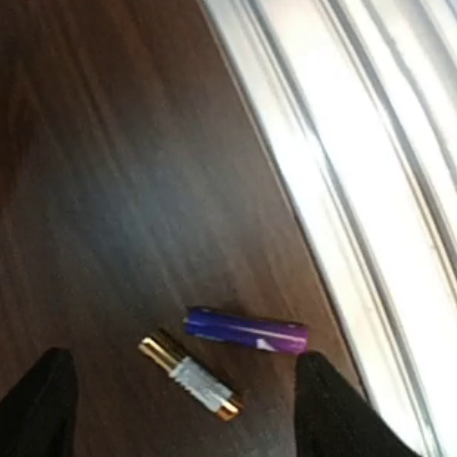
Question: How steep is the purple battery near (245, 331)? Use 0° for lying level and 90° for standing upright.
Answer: 1°

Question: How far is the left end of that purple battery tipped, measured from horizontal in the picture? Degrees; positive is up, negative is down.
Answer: 10

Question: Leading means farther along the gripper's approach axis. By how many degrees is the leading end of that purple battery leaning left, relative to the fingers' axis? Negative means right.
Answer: 75

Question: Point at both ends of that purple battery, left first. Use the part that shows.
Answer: (185, 319) and (307, 341)

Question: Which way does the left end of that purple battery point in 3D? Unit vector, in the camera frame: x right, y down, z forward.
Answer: [-0.98, -0.17, 0.11]

